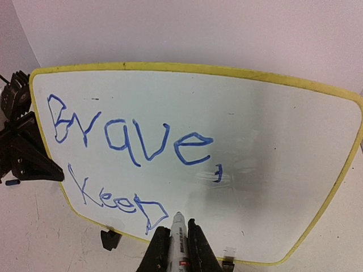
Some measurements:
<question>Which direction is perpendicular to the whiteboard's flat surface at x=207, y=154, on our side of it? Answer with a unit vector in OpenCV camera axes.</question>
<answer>[-0.25, 0.45, -0.86]</answer>
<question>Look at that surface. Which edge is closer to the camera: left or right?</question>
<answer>right</answer>
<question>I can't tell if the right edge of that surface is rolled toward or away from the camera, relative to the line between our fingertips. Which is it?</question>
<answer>toward</answer>
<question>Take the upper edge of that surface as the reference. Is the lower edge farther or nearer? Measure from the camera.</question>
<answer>farther</answer>
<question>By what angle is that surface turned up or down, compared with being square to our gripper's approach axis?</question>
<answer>1° down</answer>
